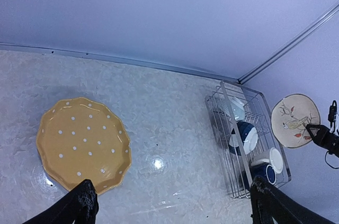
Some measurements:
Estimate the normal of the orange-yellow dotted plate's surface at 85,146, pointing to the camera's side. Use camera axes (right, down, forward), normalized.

x=0.66, y=-0.44, z=-0.61

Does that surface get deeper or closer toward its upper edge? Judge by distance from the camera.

Deeper.

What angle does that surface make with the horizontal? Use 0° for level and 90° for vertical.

9 degrees.

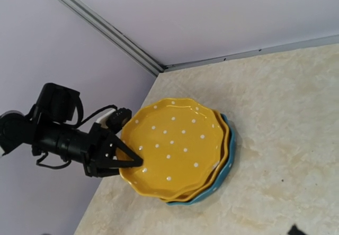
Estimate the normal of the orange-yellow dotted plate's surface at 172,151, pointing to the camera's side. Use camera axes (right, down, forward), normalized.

x=-0.30, y=-0.49, z=-0.82

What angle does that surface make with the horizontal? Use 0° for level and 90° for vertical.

29 degrees.

